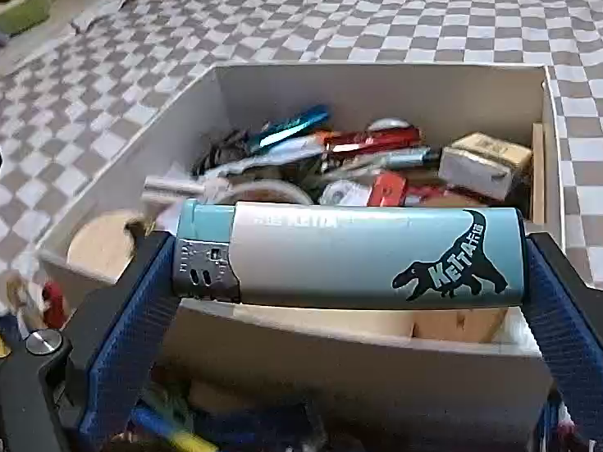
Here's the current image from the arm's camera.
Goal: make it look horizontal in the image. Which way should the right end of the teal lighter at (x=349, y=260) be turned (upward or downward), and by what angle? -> Turn it 1 degree up.
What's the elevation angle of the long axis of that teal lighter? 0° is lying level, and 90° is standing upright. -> 4 degrees.
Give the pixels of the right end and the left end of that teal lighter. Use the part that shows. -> (x=524, y=258) and (x=174, y=250)
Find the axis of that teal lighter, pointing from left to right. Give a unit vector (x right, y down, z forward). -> [0.99, 0.03, -0.16]
